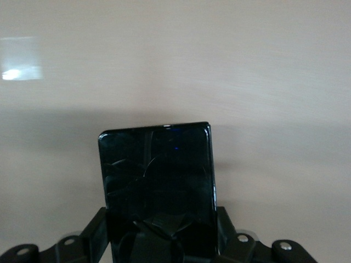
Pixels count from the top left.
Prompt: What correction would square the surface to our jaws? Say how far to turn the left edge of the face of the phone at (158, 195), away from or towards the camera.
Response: turn it 3° towards the camera

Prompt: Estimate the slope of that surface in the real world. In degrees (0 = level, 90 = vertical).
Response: 4°

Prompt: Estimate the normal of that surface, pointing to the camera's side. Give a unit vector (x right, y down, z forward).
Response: [-0.06, 0.06, -1.00]

